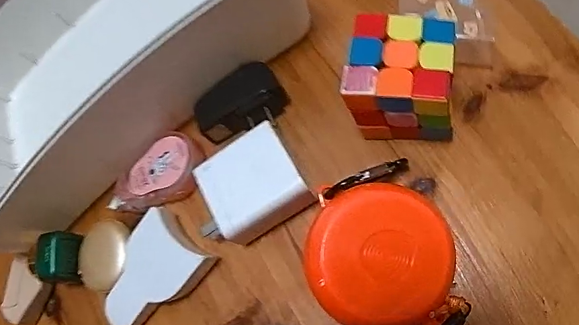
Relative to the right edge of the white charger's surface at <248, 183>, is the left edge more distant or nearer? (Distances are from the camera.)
More distant.
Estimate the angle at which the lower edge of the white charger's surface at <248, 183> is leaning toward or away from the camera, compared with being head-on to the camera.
16° toward the camera.
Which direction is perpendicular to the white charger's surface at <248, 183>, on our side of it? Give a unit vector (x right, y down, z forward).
(-0.28, -0.31, -0.91)
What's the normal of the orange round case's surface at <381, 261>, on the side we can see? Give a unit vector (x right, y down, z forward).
(-0.12, -0.34, -0.93)
